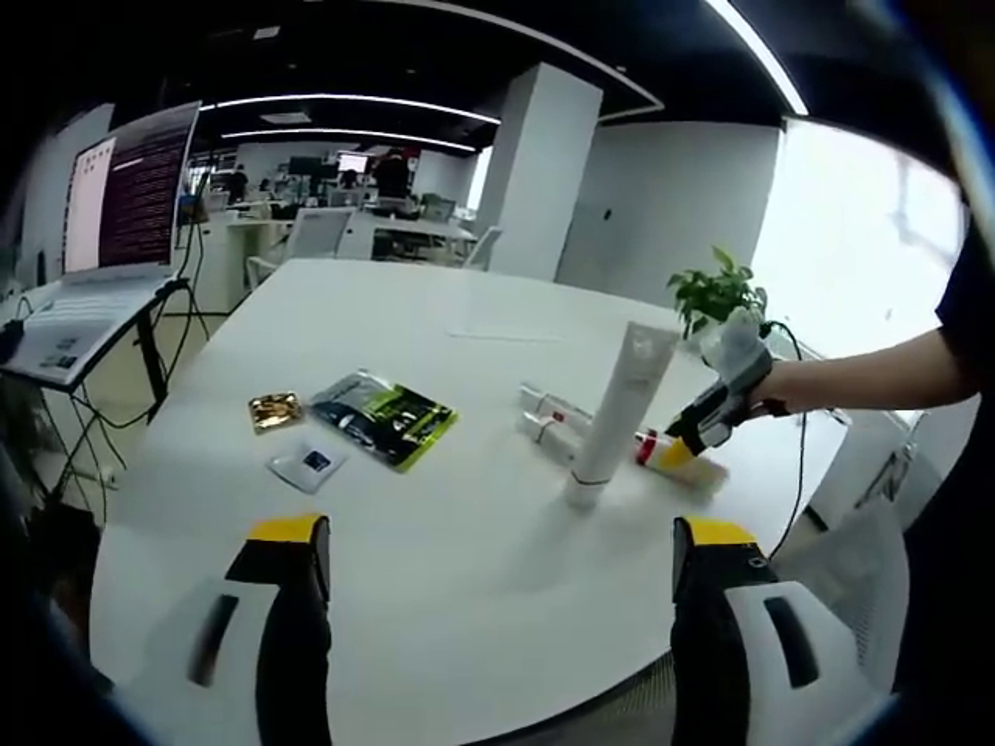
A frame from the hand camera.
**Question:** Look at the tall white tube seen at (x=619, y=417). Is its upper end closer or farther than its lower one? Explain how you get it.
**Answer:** Ends: upper (x=656, y=324); lower (x=574, y=506)
Axis, lower to upper (right, down, forward): [0.20, -0.88, -0.44]
Result: closer

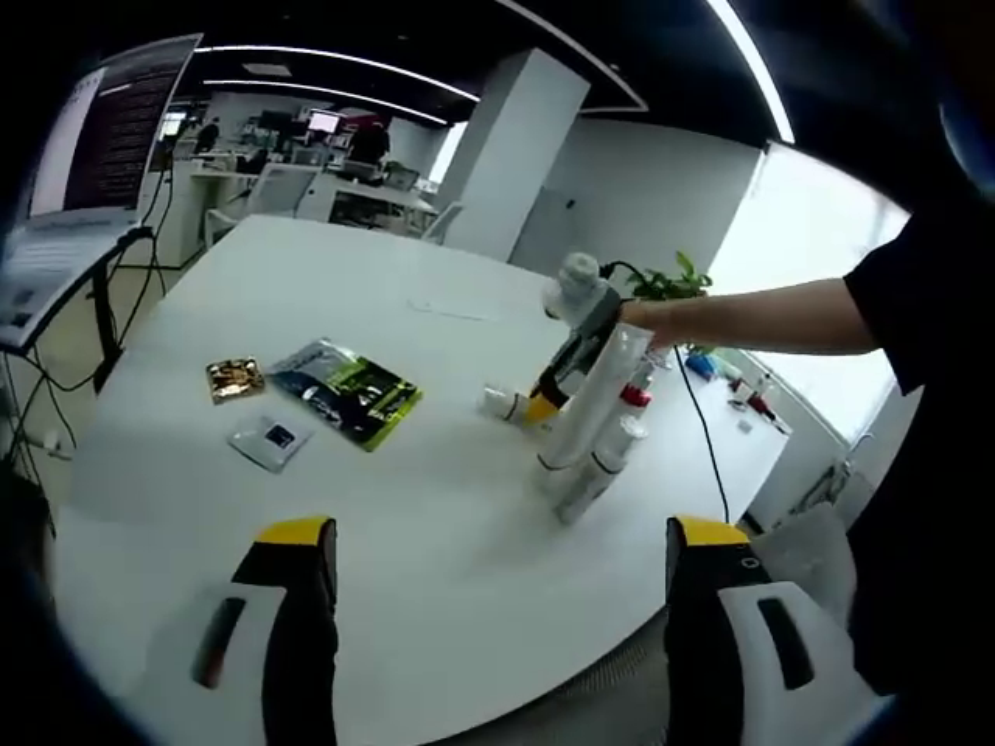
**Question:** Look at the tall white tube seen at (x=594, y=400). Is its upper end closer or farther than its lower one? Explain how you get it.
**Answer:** Ends: upper (x=639, y=325); lower (x=546, y=473)
Axis, lower to upper (right, down, forward): [0.37, -0.81, -0.45]
Result: closer

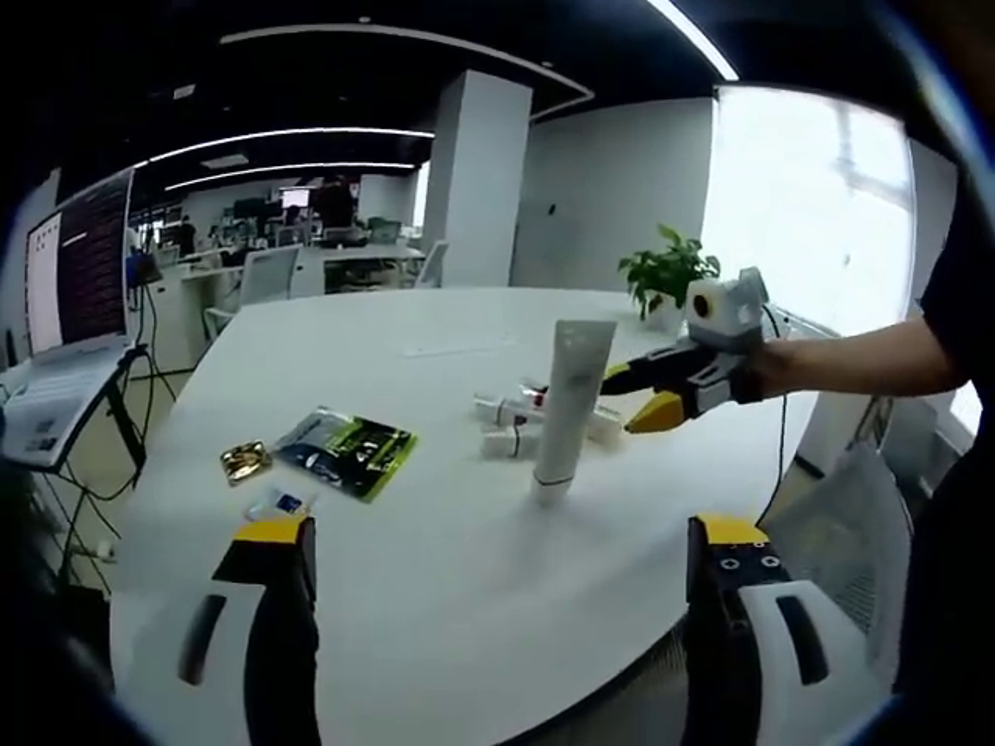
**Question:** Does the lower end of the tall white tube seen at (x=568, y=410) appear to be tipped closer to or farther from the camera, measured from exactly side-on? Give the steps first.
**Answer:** Ends: lower (x=546, y=504); upper (x=587, y=316)
Axis, upper to lower (right, down, forward): [-0.09, 0.91, 0.39]
Result: farther from the camera

